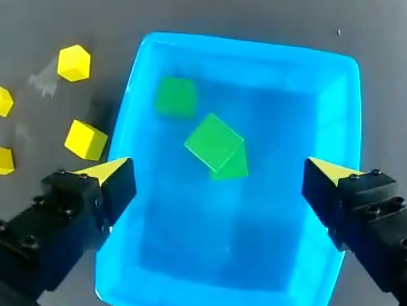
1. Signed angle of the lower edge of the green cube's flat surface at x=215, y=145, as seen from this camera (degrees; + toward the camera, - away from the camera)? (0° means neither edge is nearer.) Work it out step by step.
Normal (right, down, forward): x=-0.14, y=-0.08, z=-0.99
Result: 7
